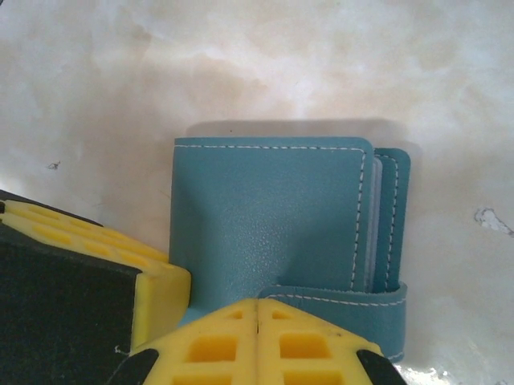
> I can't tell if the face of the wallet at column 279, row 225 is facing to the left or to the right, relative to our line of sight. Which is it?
left
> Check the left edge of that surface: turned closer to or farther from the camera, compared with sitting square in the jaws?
farther
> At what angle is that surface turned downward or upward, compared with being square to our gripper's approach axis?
up by 25°
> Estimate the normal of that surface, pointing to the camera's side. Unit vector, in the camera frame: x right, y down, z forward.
x=-0.35, y=0.01, z=-0.94
